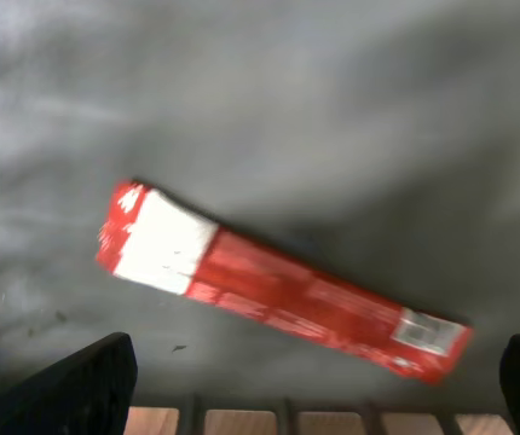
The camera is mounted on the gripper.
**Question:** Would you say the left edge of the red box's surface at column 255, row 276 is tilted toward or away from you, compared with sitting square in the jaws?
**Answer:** toward

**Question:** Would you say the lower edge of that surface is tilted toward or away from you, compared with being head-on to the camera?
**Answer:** away

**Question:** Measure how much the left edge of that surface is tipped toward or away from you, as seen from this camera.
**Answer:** 0°

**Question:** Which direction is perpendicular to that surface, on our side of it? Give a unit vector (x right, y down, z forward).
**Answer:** [0.01, 0.28, -0.96]

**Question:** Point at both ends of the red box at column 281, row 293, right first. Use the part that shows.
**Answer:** column 461, row 366 and column 100, row 219

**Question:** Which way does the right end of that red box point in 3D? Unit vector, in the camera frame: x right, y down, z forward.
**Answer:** [0.90, 0.42, 0.14]

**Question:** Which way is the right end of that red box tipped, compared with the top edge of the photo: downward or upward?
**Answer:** down

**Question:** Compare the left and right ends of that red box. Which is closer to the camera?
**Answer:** left

